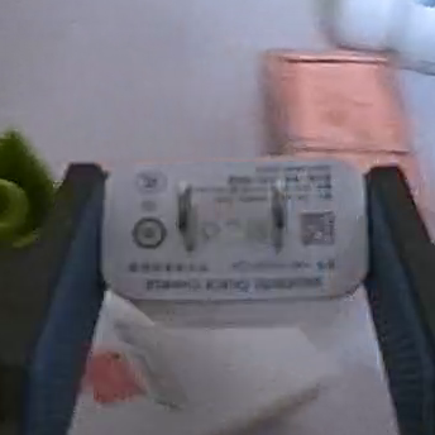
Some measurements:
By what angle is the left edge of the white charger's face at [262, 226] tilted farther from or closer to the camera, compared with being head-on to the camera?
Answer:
closer to the camera by 4°
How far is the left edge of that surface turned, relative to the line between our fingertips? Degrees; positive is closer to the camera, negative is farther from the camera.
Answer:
1
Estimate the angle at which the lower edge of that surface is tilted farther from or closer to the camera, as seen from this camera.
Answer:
closer to the camera by 17°
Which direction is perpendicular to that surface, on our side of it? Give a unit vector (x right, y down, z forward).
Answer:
(0.02, -0.31, -0.95)
